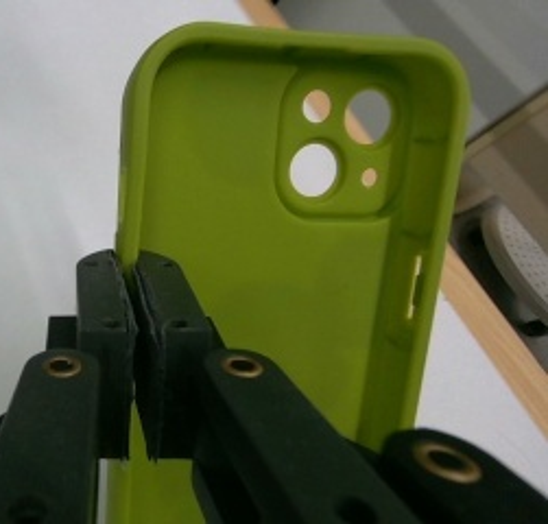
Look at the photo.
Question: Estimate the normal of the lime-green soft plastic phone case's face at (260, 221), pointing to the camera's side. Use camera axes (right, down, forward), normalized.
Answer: [0.39, 0.17, -0.90]

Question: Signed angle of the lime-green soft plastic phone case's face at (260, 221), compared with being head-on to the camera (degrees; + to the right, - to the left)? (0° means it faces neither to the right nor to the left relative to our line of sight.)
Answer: 22

